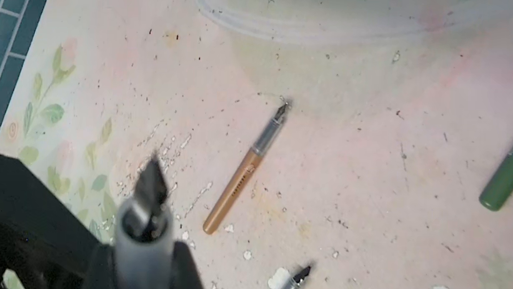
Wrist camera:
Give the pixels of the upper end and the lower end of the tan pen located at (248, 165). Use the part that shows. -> (289, 101) and (205, 232)
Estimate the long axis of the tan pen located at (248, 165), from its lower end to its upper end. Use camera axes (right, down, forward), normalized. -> (0.56, -0.80, -0.23)
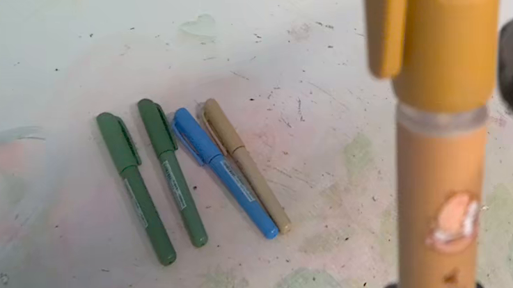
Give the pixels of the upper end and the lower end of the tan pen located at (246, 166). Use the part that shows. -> (204, 102) and (289, 230)
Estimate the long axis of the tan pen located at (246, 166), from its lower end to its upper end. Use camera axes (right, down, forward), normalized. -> (-0.52, -0.72, 0.45)
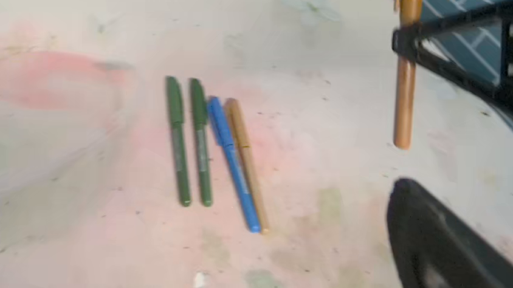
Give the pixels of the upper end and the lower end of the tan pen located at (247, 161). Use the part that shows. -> (230, 98) and (266, 232)
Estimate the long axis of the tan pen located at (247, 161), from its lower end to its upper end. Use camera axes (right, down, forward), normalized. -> (-0.28, -0.87, 0.41)
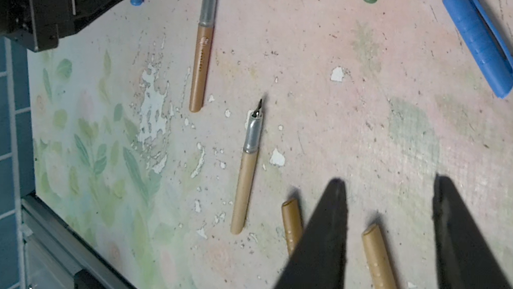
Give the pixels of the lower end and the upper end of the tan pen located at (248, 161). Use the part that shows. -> (236, 234) and (259, 98)
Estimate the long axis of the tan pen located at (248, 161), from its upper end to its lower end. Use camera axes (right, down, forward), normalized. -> (-0.10, 0.78, 0.62)
